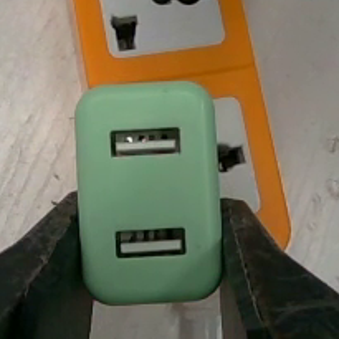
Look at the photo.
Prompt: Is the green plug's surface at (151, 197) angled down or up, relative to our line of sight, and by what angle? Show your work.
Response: Normal (right, down, forward): (0.04, -0.05, -1.00)
Result: 1° up.

